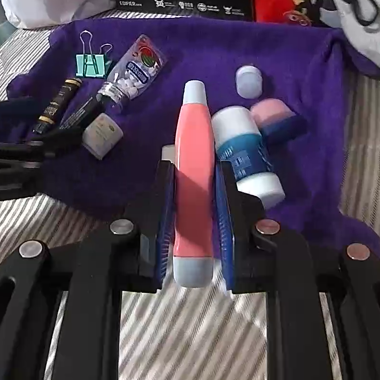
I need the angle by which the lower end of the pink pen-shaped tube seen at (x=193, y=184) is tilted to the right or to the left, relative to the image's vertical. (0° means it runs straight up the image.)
0°

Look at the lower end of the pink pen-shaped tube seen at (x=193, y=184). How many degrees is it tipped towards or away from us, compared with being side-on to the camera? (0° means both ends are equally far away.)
Towards by 14°

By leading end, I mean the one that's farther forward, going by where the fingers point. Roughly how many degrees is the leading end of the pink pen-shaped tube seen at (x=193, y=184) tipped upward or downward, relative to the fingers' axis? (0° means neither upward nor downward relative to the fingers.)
Up by 45°

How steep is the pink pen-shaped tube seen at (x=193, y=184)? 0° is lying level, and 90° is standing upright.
12°

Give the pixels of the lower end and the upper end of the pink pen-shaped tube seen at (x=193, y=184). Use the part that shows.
(x=193, y=287) and (x=194, y=80)

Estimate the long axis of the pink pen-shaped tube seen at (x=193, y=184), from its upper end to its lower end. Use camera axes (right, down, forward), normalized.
[-0.01, 0.98, -0.20]

